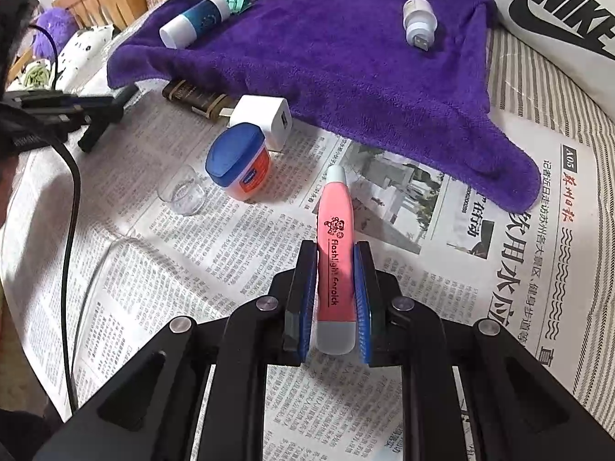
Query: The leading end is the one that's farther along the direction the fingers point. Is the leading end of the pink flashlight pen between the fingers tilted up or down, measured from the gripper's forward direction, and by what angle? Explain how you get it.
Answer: Ends: upper x=334, y=165; lower x=336, y=354
Axis, lower to upper (right, down, forward): x=0.04, y=-0.91, z=0.40
Fingers: x=0.09, y=-0.43, z=0.90
Result: up by 41°
